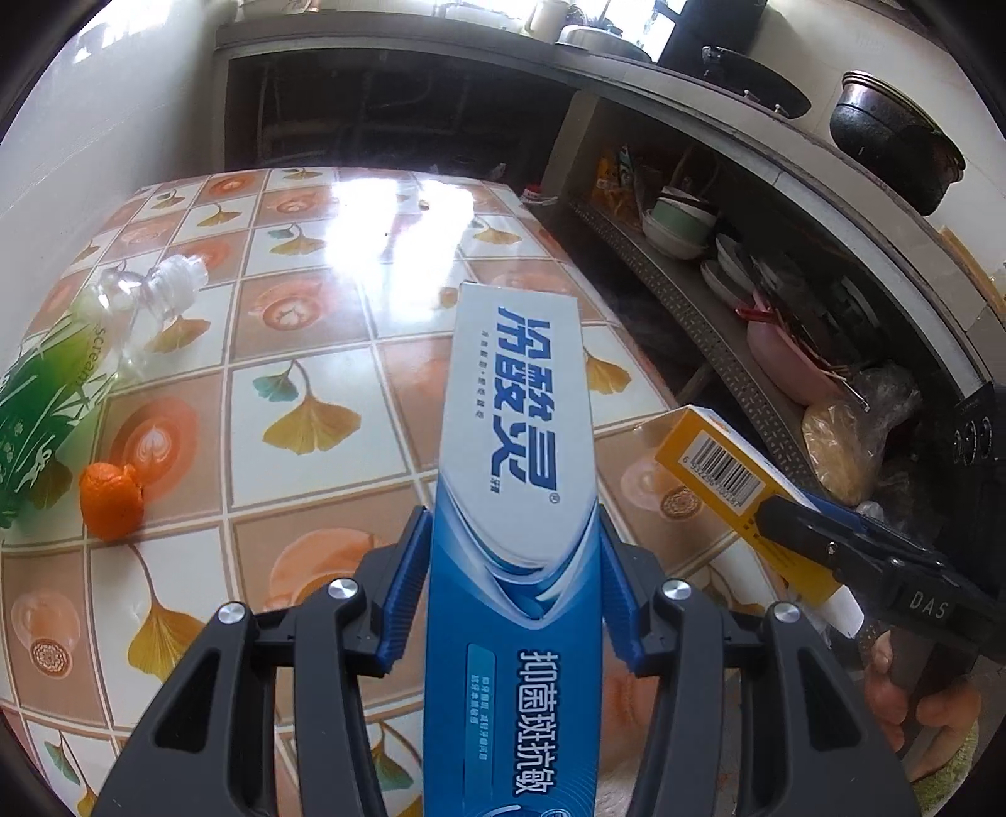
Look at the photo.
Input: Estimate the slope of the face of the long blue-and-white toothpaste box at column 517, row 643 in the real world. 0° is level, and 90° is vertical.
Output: 7 deg
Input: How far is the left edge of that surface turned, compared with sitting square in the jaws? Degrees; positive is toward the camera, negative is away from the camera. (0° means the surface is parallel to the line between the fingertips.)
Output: 8
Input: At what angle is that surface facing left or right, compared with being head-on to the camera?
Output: 10 deg right
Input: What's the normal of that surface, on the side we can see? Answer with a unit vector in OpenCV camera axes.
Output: x=0.15, y=-0.60, z=-0.79
